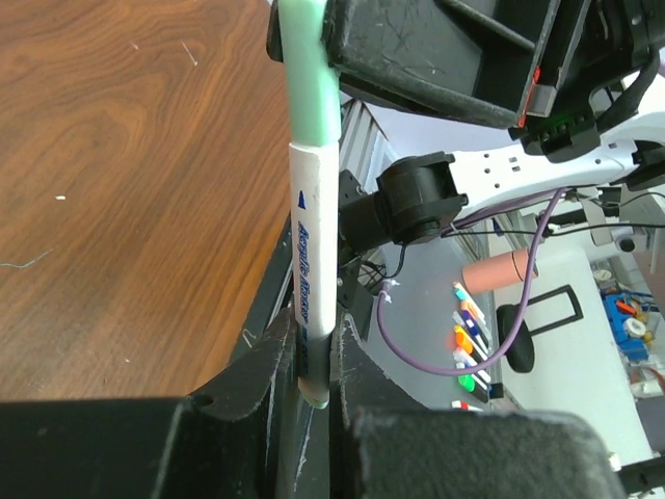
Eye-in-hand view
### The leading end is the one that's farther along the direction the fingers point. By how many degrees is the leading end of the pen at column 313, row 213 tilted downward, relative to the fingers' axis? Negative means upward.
-72

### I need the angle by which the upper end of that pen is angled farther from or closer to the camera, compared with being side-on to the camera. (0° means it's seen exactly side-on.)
closer by 31 deg

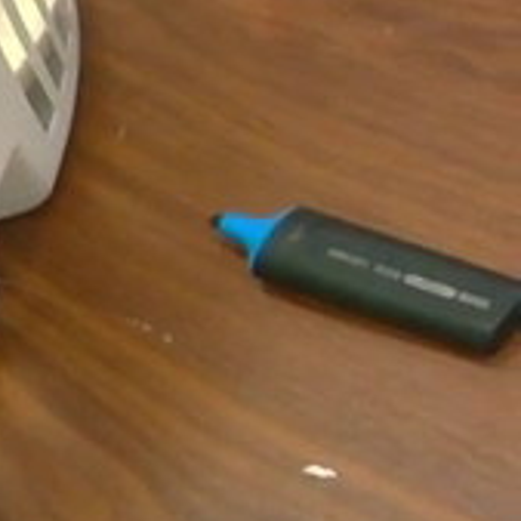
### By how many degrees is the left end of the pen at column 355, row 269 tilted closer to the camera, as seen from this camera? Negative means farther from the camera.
-25

